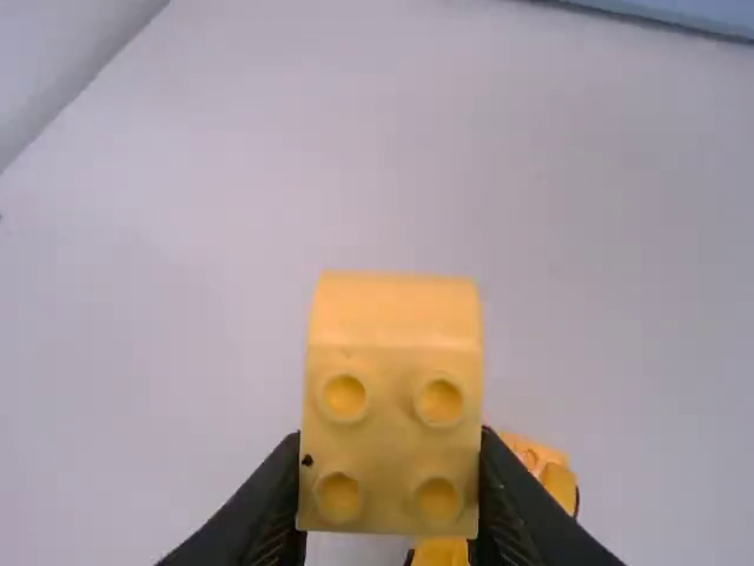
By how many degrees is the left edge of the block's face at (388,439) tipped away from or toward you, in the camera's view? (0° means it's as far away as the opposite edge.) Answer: 3 degrees away from me
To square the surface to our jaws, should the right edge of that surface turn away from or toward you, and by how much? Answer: turn it 3 degrees away from me
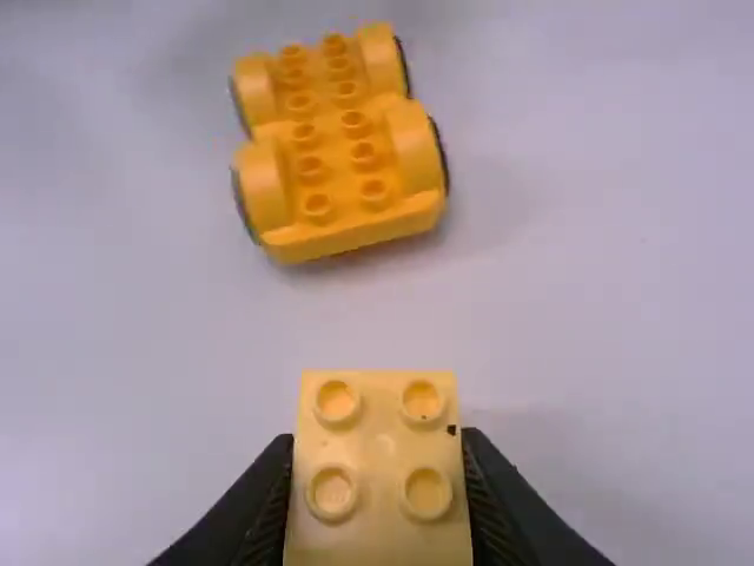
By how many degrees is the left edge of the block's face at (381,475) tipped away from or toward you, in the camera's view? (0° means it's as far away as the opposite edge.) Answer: 0 degrees
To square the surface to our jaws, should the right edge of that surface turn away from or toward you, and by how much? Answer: turn it 1 degree toward me
